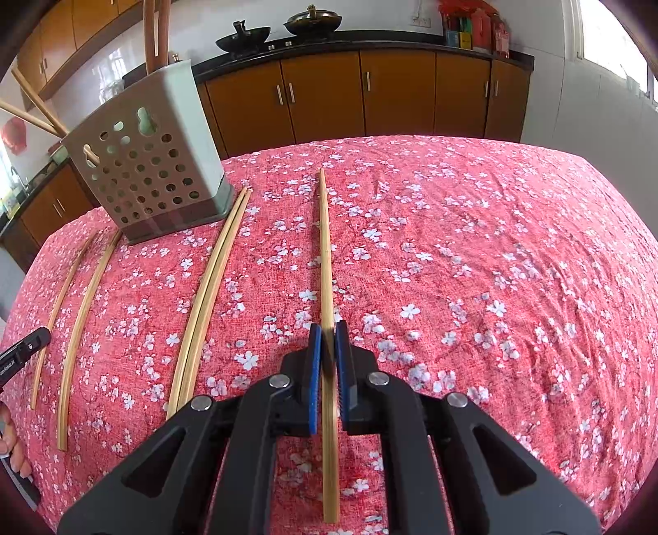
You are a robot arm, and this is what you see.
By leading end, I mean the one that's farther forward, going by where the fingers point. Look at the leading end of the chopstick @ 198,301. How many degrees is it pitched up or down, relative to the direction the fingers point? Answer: 36° up.
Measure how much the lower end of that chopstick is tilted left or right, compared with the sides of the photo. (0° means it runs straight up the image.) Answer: 18° left.
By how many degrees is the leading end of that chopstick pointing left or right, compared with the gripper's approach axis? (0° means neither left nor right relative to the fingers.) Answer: 1° right.
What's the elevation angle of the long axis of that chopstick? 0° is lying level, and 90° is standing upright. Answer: 1°.
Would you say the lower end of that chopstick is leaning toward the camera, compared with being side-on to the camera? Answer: Yep.
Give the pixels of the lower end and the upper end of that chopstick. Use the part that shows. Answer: 170,420 and 245,187
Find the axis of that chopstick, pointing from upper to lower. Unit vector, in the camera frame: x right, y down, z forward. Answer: x=-0.02, y=0.77, z=-0.64
